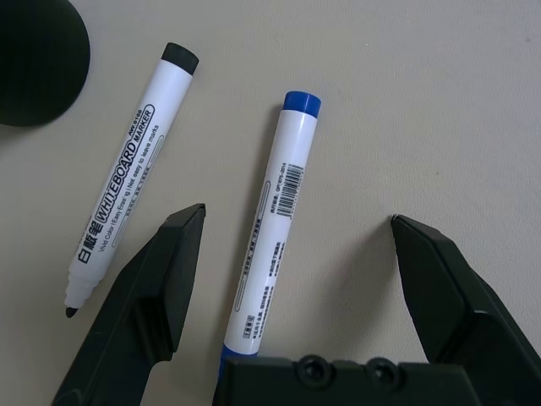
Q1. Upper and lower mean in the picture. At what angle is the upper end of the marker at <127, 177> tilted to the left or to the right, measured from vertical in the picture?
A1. Right by 24°.

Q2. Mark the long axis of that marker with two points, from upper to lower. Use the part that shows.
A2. <184, 48> and <67, 316>

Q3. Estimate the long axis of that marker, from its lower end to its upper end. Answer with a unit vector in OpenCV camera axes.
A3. [0.43, -0.90, -0.05]

